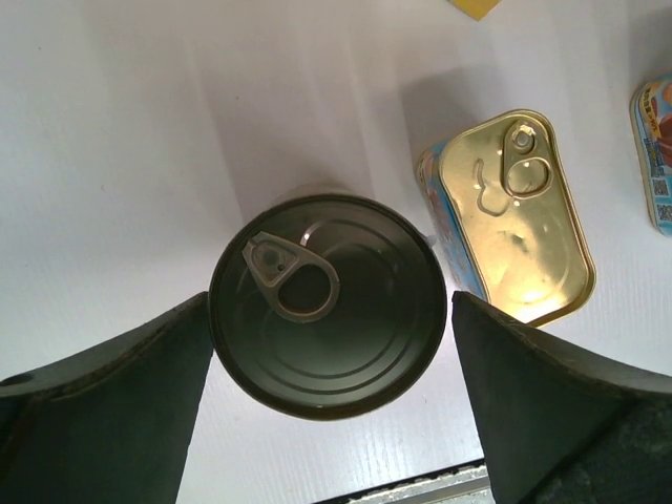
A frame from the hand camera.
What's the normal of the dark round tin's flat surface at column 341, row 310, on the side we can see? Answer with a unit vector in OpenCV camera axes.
(0.03, 0.19, -0.98)
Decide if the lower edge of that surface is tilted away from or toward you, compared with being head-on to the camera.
away
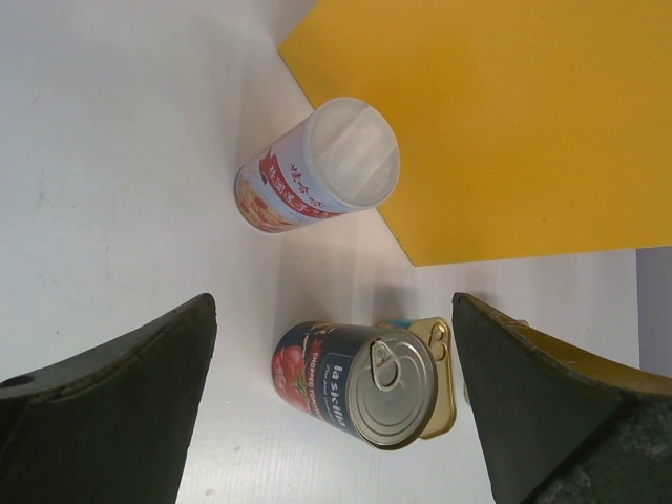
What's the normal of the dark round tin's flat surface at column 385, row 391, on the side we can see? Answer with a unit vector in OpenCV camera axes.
(0.52, -0.09, -0.85)
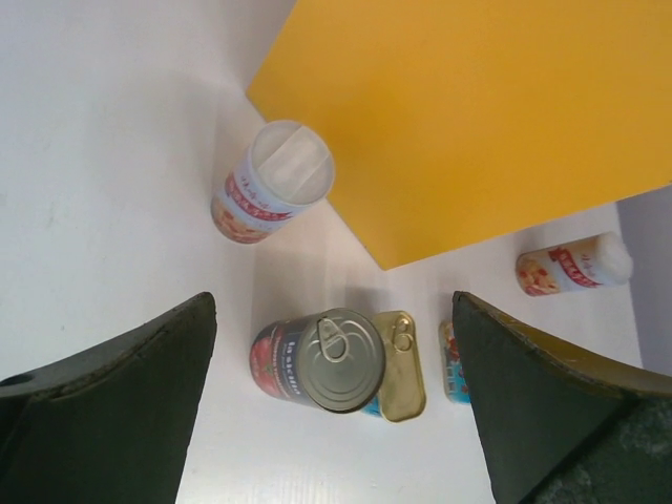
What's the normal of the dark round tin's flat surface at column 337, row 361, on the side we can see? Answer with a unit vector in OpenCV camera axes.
(0.46, -0.22, -0.86)
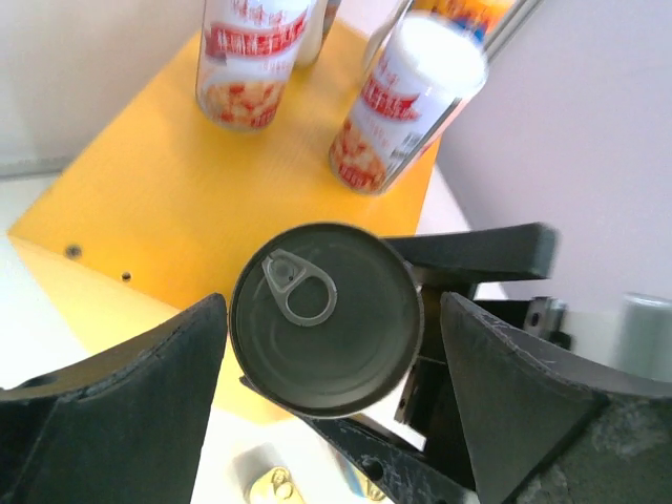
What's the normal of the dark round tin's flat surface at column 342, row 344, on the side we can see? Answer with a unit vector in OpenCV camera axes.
(0.11, -0.18, -0.98)
